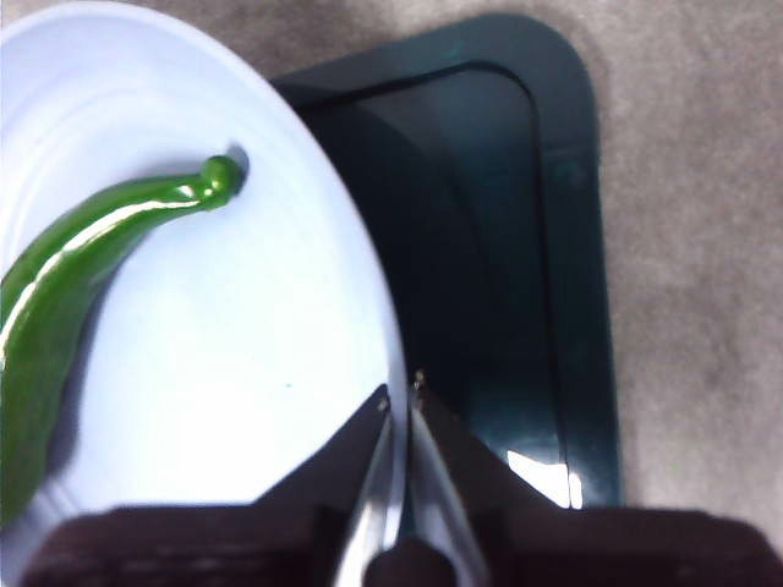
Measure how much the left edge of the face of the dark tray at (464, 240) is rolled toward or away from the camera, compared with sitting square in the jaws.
26 degrees away from the camera
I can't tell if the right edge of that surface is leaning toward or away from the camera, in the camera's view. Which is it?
toward the camera
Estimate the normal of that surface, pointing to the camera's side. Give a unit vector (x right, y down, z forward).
x=-0.44, y=0.09, z=-0.89
